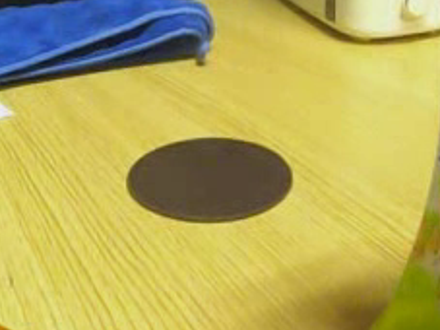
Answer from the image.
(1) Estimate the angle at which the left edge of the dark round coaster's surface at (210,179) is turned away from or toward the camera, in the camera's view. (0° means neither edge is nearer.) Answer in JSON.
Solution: {"direction": "away", "degrees": 2}
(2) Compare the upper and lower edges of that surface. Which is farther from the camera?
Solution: the upper edge
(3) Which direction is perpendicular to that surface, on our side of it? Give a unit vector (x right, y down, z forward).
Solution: x=-0.02, y=-0.85, z=-0.52
